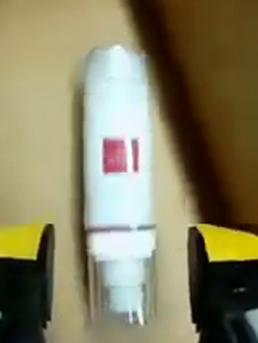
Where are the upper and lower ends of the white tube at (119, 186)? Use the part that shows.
(116, 45) and (121, 325)
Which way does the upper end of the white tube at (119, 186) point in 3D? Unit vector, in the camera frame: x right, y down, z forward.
[-0.03, -1.00, 0.04]
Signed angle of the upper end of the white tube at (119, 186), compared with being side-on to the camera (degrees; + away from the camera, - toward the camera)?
0
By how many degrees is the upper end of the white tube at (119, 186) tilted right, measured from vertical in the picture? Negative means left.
-1
